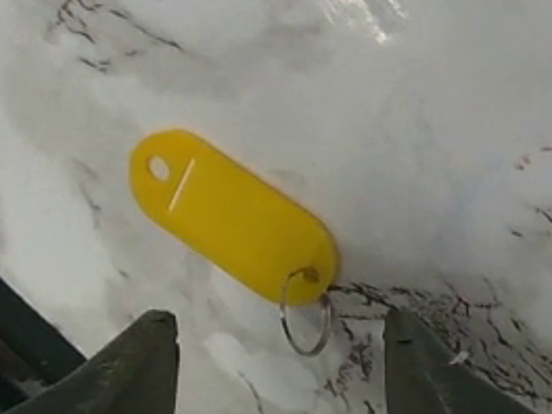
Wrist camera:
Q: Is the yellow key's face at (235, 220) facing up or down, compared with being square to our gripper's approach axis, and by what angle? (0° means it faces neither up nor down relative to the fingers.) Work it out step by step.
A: Normal (right, down, forward): (-0.38, 0.32, -0.87)
Fingers: (0.02, -0.75, 0.66)
Result: Up by 29 deg.
